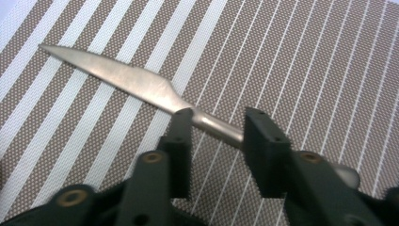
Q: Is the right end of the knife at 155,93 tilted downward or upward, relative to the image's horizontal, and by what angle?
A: Downward by 27°.
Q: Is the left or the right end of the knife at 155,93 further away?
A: The left end.
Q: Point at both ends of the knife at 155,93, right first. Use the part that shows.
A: 243,139 and 44,36
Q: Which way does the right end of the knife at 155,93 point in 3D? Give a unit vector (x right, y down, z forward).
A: [0.89, 0.46, -0.08]
